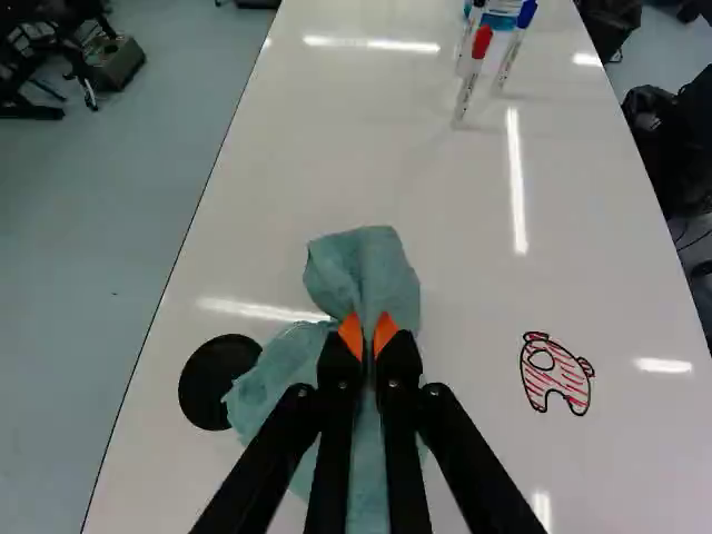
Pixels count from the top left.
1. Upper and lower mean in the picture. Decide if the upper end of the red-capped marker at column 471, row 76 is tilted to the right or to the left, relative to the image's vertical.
To the right.
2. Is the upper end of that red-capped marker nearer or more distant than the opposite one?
Nearer.
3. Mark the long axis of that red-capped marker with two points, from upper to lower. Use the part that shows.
column 488, row 25 and column 456, row 121
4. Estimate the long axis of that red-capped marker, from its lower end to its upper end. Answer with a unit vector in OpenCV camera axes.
x=-0.02, y=-0.44, z=-0.90
